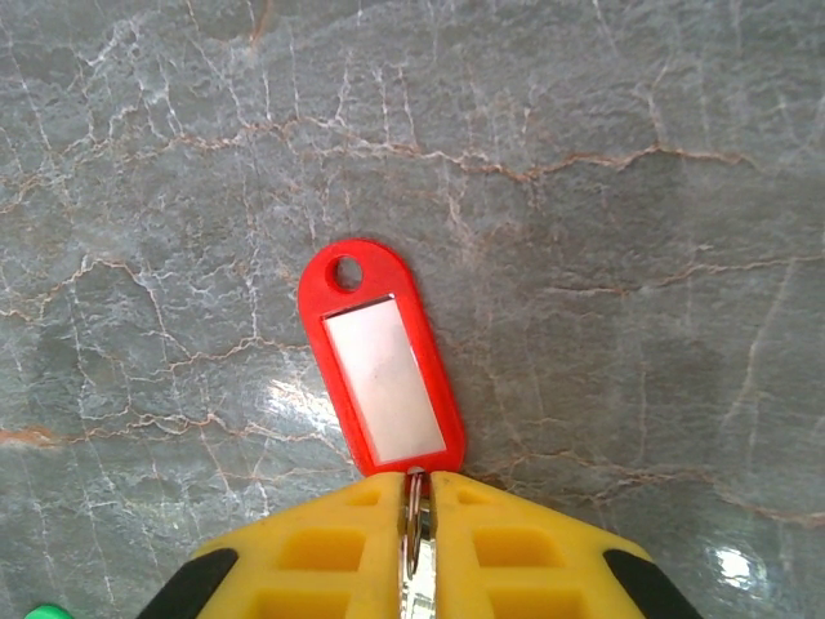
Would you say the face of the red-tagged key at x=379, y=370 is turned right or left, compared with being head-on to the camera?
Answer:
left
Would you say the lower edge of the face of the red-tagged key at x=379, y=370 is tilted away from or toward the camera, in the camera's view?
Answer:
away from the camera
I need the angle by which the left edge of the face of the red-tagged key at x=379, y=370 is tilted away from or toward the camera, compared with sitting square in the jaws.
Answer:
away from the camera by 15°
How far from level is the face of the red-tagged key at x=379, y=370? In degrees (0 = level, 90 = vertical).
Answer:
2°
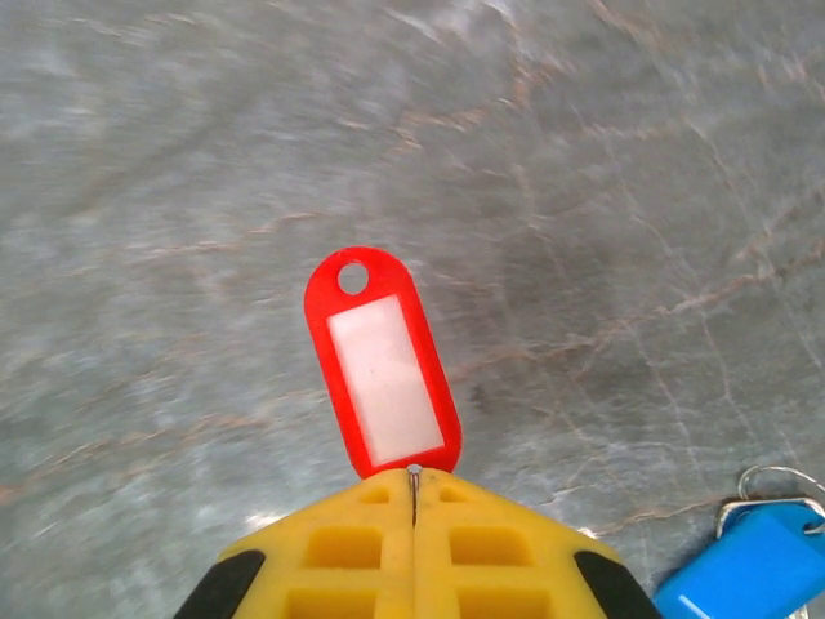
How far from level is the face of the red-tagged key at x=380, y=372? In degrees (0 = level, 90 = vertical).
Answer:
15°
